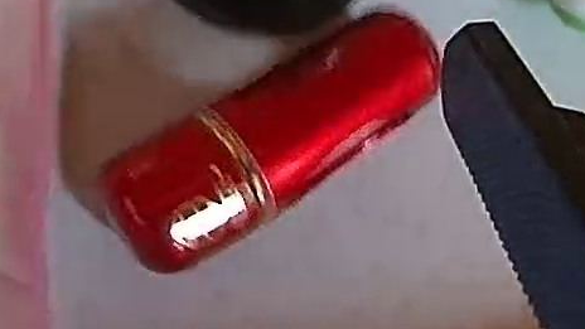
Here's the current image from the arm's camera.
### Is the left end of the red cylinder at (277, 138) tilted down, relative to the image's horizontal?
Yes

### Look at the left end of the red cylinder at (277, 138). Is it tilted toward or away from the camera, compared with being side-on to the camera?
Toward the camera

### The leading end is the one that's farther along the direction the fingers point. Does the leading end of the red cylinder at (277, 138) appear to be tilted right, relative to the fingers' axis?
Yes

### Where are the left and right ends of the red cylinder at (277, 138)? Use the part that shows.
(122, 236) and (426, 31)

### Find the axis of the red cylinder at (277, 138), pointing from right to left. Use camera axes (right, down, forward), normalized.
(-0.77, 0.55, -0.33)

